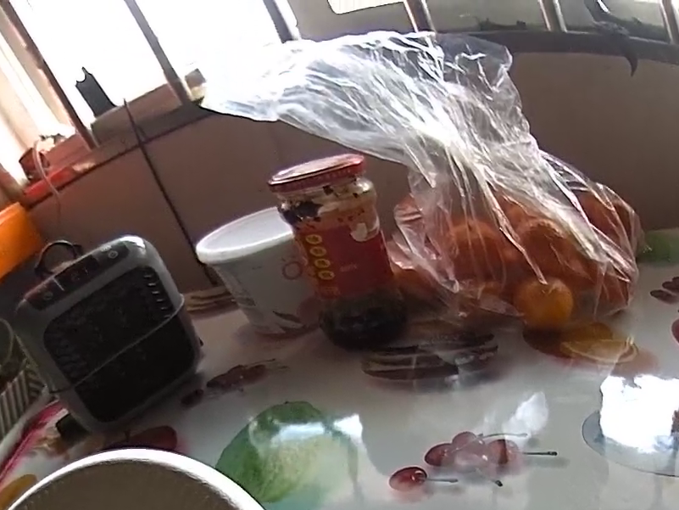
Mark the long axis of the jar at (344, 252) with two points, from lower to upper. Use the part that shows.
(370, 346) and (314, 160)

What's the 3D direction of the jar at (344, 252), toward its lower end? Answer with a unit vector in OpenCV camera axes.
(0.25, 0.92, 0.32)

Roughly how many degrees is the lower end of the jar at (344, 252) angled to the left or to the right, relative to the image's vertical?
17° right

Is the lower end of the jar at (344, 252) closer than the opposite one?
no

